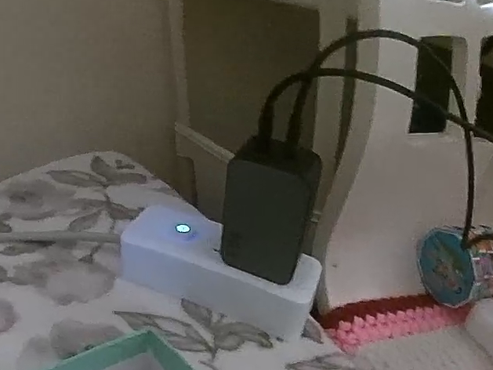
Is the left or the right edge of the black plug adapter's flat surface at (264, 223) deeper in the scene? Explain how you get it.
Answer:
Normal (right, down, forward): (-0.27, 0.43, -0.86)
Result: left
